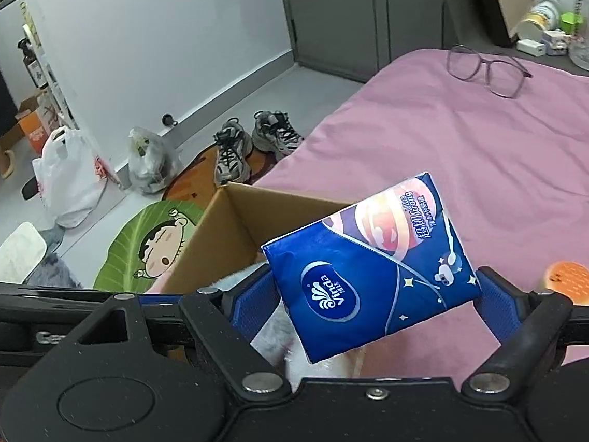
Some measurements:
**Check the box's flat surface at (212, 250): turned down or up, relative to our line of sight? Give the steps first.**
Normal (right, down, forward): [0.89, 0.12, -0.45]
Result: Down.

